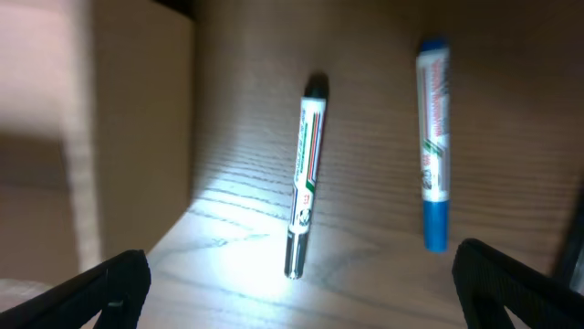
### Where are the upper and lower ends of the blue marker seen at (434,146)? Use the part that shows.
(430,40) and (438,251)

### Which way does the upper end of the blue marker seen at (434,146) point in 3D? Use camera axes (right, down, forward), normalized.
(-0.16, -0.95, -0.27)

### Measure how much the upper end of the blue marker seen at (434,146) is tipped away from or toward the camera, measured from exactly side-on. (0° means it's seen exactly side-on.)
17 degrees toward the camera

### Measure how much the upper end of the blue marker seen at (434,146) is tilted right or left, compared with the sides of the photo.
2 degrees left

